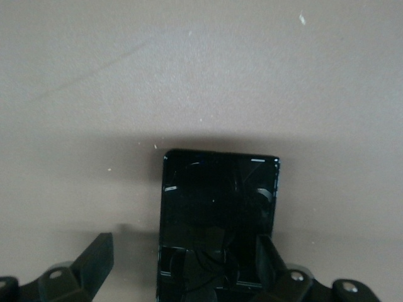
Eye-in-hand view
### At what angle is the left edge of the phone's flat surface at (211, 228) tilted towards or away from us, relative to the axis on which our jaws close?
away by 3°

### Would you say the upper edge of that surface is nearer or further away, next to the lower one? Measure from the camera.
nearer

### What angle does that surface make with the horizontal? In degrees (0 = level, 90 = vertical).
2°

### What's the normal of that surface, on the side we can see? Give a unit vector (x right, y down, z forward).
x=-0.05, y=0.09, z=-0.99

